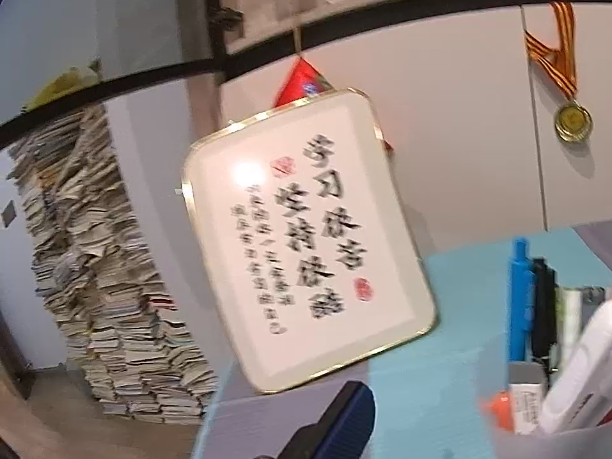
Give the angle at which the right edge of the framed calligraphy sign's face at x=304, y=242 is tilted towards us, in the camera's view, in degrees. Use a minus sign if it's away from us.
8
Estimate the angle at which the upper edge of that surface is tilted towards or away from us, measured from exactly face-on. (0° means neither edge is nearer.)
4 degrees away from us.
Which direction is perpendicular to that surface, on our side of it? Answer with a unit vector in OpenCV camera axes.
[-0.13, -0.11, -0.98]
